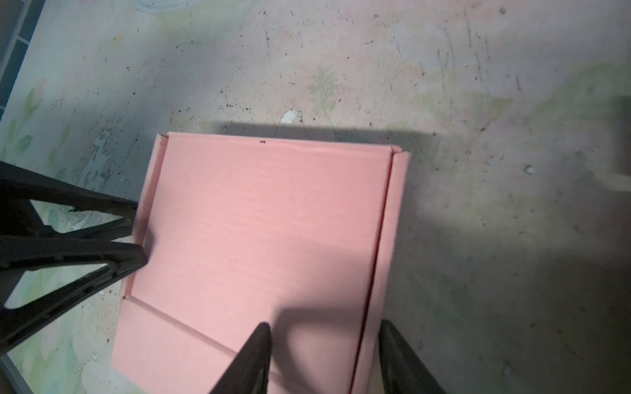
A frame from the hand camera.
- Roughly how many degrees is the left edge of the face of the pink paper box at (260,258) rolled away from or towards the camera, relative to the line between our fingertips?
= Away by 21°.
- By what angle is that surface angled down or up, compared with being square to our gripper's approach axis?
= Up by 36°.
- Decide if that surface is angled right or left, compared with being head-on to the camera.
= Left.
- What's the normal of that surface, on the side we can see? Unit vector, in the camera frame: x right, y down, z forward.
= x=-0.38, y=-0.19, z=-0.91
